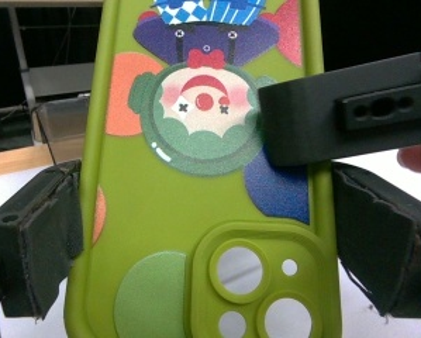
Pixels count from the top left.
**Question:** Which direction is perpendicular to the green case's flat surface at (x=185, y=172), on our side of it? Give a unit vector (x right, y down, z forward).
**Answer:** x=0.09, y=-0.22, z=-0.97

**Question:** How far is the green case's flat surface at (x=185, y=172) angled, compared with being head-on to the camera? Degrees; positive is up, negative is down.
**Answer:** 12

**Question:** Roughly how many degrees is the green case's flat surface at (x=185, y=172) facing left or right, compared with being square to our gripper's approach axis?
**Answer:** 2° left

